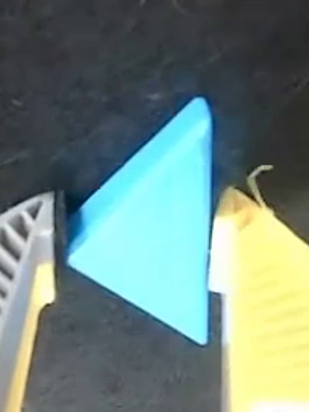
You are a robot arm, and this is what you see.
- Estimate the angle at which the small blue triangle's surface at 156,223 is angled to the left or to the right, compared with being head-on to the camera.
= Right by 1 deg.
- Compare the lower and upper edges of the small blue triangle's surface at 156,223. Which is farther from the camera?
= Lower.
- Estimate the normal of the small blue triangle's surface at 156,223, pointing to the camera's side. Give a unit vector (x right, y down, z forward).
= (0.01, 0.47, -0.88)
